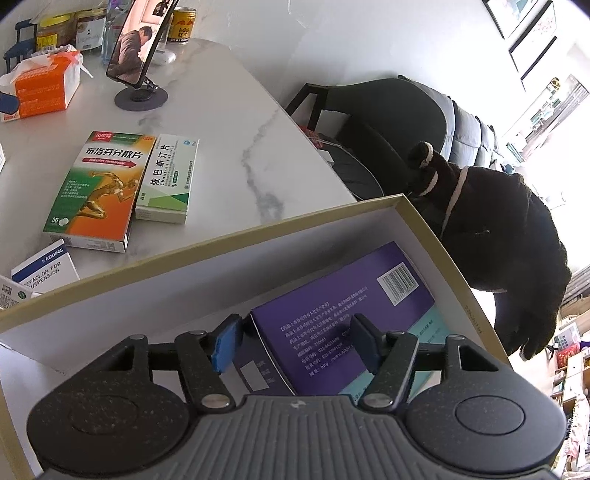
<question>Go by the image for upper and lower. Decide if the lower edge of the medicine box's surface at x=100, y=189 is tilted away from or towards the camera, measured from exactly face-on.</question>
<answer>Towards.</answer>
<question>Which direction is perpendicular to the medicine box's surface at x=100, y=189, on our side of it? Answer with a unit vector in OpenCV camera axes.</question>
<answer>(0.40, -0.54, -0.74)</answer>
